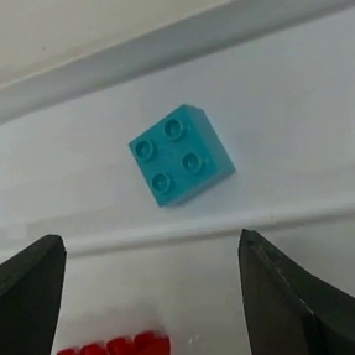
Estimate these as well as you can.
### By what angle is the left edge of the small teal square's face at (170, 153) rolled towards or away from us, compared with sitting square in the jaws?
28 degrees away from us.

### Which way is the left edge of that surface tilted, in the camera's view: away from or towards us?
Away from us.

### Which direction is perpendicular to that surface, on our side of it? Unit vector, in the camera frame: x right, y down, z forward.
[-0.46, 0.01, -0.89]

